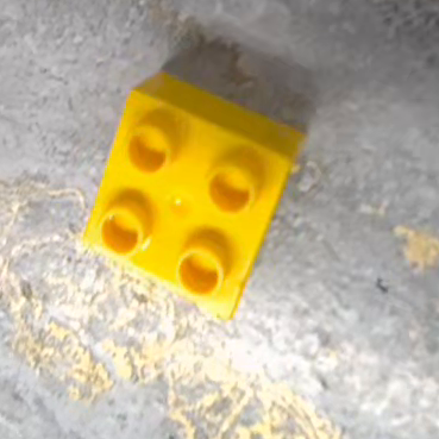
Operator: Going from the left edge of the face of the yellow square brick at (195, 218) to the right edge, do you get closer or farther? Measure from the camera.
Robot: closer
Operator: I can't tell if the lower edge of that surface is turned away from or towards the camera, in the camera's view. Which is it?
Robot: away from the camera
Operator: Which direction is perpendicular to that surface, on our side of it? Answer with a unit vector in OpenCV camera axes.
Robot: x=-0.23, y=0.27, z=-0.94
